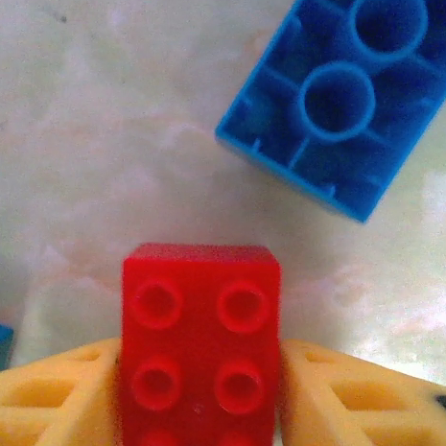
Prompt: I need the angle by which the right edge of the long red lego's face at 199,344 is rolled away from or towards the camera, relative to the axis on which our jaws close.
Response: 0 degrees

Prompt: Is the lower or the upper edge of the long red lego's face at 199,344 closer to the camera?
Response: The upper edge

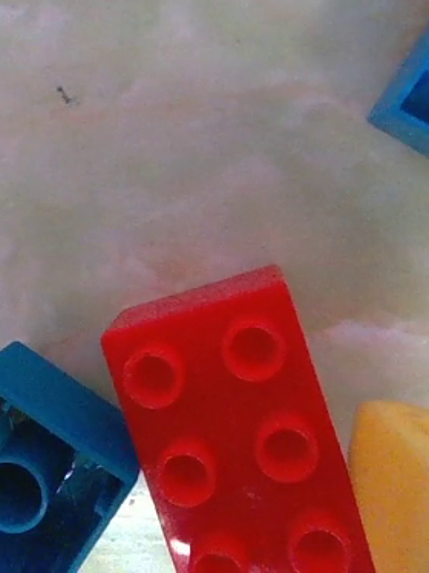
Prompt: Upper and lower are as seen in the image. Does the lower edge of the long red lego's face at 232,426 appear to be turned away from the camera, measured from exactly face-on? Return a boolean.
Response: True

